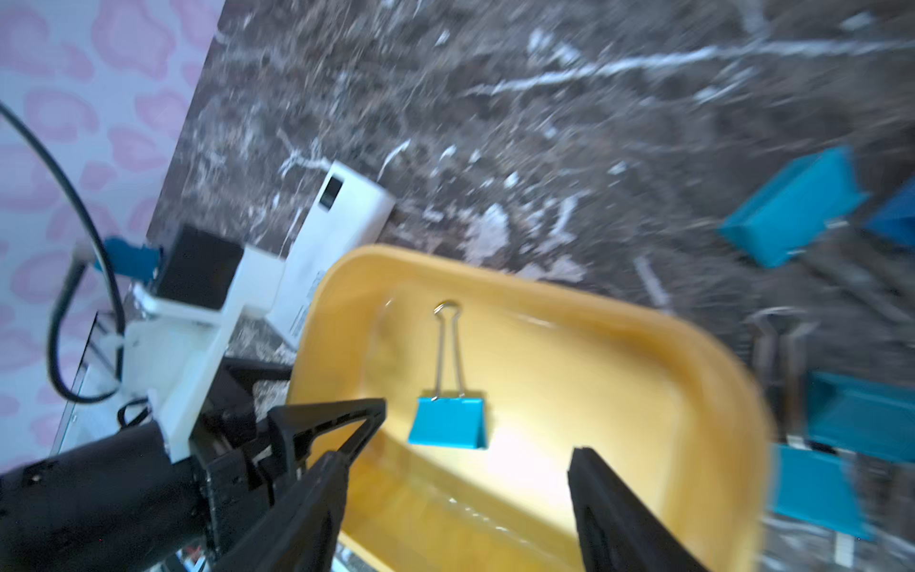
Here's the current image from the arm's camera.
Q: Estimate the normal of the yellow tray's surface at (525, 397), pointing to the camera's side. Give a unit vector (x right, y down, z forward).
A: (-0.37, -0.13, -0.92)
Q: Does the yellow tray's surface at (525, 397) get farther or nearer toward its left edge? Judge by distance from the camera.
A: farther
